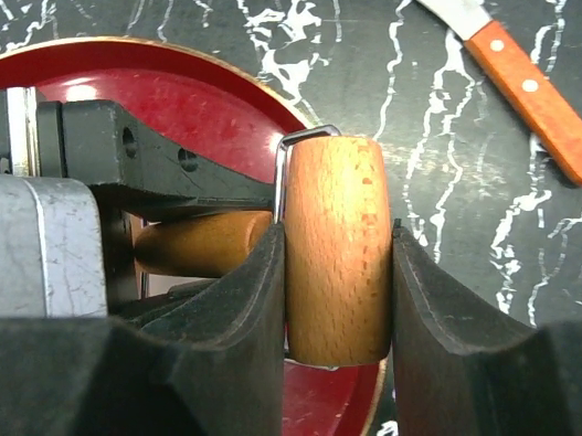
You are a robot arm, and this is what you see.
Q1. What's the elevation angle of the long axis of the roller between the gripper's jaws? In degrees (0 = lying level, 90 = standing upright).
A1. 7°.

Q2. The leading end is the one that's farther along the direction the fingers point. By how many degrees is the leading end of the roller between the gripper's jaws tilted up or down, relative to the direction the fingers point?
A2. 28° up.

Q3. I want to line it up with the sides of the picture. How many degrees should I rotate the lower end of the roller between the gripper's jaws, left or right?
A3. Turn it 1° left.

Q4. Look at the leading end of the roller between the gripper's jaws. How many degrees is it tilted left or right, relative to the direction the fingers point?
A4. 0°.

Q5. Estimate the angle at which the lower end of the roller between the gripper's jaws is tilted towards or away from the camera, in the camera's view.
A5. 3° towards.

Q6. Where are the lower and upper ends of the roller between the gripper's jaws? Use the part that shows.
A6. [335, 366] and [333, 136]

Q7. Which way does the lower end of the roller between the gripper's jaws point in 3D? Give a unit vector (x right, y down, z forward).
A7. [0.00, 0.99, -0.12]

